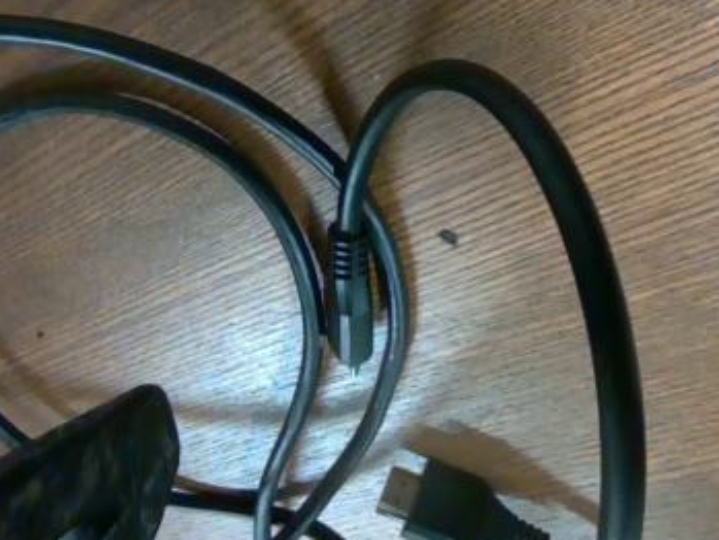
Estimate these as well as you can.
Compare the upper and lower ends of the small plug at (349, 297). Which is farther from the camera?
the lower end
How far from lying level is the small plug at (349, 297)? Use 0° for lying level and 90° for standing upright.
1°
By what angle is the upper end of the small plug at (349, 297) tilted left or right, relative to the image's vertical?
2° left
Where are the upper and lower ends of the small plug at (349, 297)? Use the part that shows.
(347, 224) and (352, 372)
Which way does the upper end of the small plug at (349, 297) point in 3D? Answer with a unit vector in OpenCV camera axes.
x=-0.03, y=-0.81, z=-0.59
